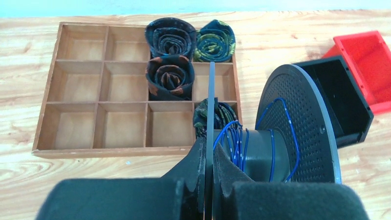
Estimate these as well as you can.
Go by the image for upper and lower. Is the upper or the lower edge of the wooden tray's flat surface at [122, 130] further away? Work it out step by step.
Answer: Normal (right, down, forward): [0.06, -0.37, -0.93]
Result: Upper
